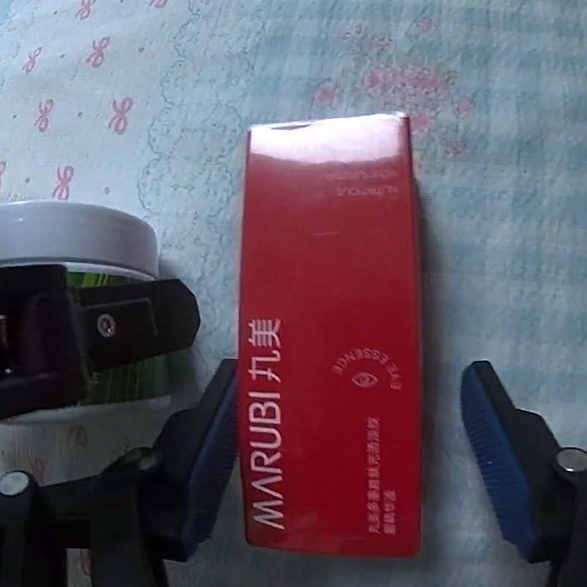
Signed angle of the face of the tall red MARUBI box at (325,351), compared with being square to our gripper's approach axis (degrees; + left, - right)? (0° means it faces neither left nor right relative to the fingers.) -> 9
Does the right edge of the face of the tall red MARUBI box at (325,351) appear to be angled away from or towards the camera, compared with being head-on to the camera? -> towards
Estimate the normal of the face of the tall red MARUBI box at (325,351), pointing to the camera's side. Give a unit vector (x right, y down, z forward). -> [-0.26, -0.12, -0.96]
